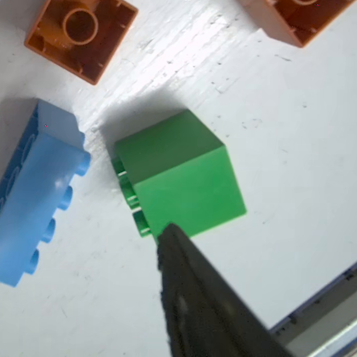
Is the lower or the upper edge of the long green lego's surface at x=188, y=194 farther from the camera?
lower
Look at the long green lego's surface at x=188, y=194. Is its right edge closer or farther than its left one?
farther
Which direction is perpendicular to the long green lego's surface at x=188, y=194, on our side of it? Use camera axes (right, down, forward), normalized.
x=0.33, y=0.53, z=-0.78
